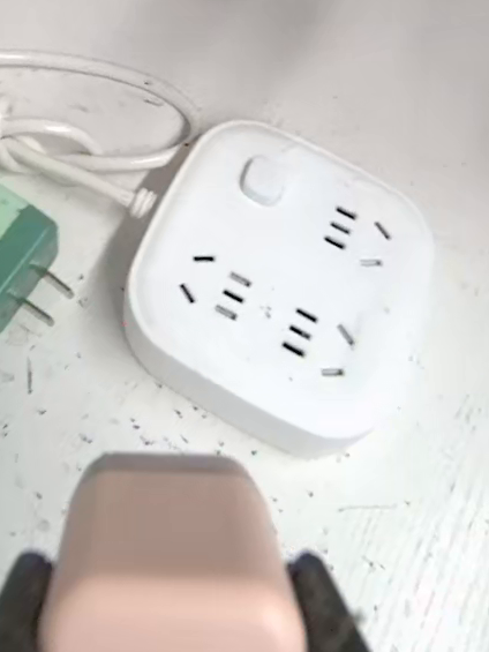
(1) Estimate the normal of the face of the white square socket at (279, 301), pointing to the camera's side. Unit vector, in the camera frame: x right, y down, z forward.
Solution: [0.19, -0.34, -0.92]
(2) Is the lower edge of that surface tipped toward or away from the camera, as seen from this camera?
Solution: toward
